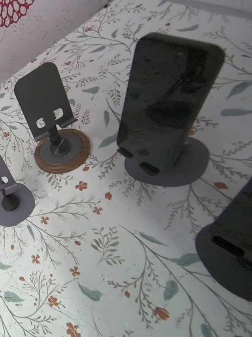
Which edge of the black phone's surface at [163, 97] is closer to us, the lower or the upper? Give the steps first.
Normal (right, down, forward): x=-0.72, y=0.47, z=-0.51
Result: upper
